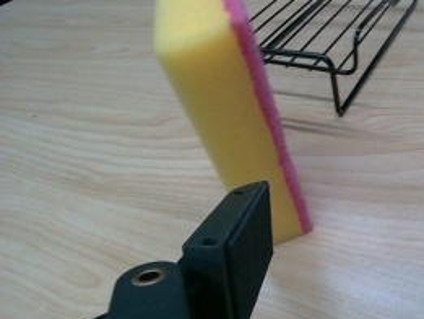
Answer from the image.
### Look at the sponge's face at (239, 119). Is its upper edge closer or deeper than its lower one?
closer

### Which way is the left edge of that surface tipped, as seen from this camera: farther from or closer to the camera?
closer to the camera

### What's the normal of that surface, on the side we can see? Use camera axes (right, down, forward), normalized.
x=0.10, y=0.61, z=-0.78

